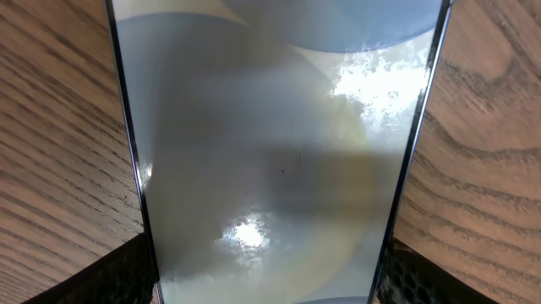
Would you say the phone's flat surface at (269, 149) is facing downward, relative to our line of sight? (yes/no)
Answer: Yes
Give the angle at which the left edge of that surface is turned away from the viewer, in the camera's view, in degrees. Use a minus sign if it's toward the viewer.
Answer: 2
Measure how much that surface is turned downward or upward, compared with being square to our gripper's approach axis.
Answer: Up by 5°
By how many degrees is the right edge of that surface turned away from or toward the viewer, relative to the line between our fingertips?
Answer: Toward by 1°
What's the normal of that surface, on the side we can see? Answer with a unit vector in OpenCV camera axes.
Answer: (-0.03, 0.36, -0.93)
